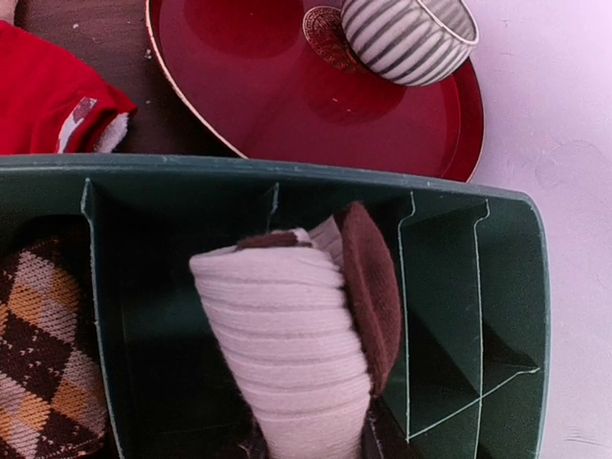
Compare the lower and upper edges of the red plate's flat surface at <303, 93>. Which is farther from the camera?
The upper edge
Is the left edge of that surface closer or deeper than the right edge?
Closer
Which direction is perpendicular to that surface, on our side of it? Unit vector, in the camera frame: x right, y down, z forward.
(0.44, -0.14, -0.89)
